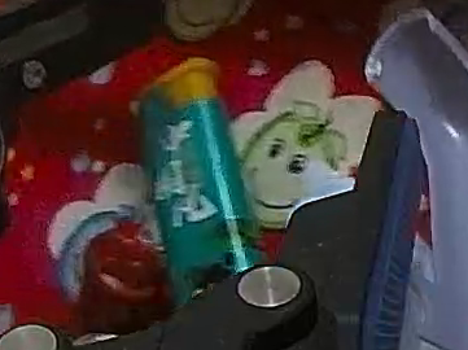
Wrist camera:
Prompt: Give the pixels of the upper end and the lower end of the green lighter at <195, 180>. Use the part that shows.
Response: <171, 61> and <224, 298>

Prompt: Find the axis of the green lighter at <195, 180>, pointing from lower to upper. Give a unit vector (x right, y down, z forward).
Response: [-0.20, -0.82, 0.53]

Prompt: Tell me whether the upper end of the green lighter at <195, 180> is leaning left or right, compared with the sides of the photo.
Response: Left

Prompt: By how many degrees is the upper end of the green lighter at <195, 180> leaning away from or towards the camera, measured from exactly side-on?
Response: 33° away

